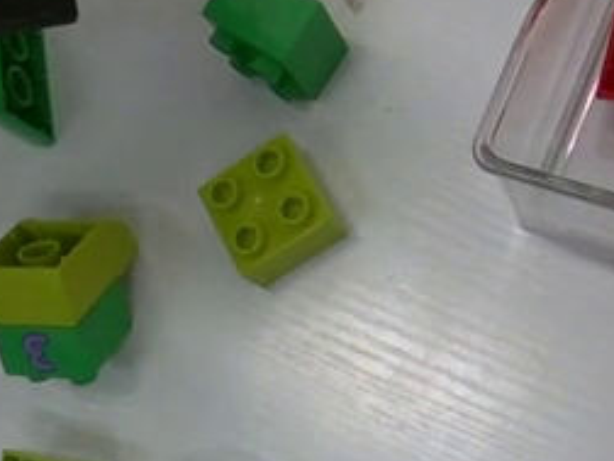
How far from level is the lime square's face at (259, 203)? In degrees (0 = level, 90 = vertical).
1°

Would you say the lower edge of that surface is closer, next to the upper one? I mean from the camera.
yes

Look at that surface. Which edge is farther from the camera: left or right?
left

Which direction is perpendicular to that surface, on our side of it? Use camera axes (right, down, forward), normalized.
[-0.30, -0.22, -0.93]

